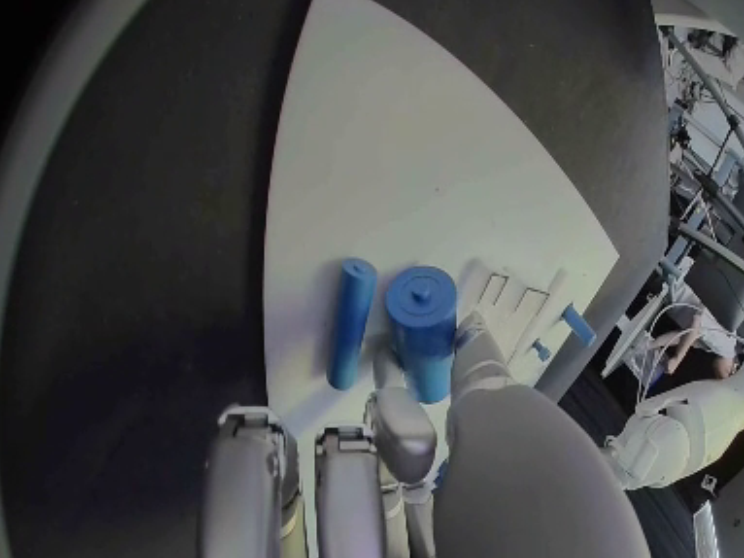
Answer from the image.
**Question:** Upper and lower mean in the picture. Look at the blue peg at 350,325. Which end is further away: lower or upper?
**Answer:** the lower end

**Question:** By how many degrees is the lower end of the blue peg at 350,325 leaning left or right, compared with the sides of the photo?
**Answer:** 10 degrees left

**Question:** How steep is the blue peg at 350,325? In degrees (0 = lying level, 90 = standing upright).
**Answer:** 0 degrees

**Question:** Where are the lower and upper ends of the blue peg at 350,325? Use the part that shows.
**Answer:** 339,390 and 362,260

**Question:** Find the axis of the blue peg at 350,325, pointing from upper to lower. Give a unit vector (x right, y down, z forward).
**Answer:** (-0.25, 0.88, 0.40)

